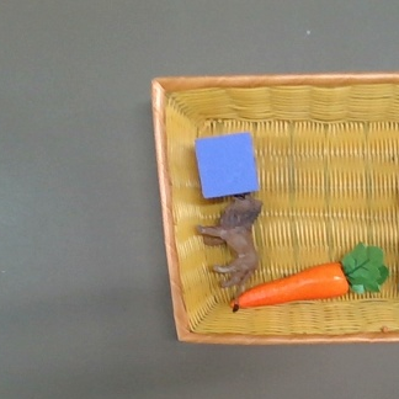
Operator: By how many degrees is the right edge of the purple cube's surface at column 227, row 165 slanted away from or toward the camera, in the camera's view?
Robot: Toward the camera by 6 degrees
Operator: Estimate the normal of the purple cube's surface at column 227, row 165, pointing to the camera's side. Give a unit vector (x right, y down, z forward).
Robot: (-0.16, -0.03, -0.99)
